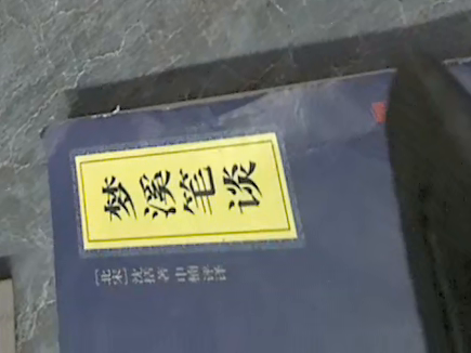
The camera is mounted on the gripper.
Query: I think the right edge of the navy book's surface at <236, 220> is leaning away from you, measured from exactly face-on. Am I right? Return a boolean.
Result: false
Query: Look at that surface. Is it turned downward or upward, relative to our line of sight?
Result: downward
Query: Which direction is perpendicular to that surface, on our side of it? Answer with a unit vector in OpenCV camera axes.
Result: x=-0.43, y=0.19, z=-0.89
